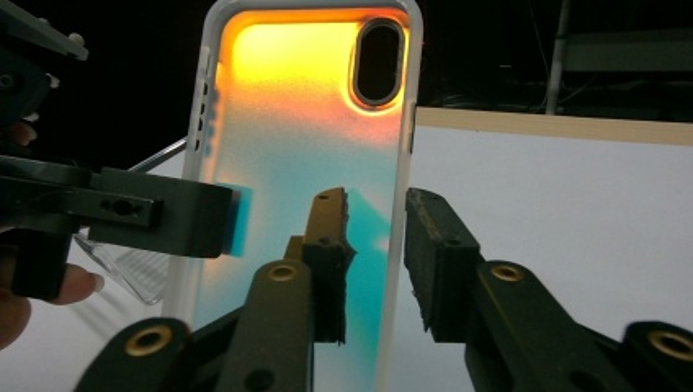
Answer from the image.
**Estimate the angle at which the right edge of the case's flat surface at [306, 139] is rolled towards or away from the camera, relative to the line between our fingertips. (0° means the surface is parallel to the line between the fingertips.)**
Towards by 8°.

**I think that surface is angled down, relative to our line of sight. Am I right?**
No.

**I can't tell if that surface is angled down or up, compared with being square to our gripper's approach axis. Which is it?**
Up.

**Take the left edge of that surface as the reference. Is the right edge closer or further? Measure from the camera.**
Closer.

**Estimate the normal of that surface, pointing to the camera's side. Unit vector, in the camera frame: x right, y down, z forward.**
[-0.12, -0.10, -0.99]

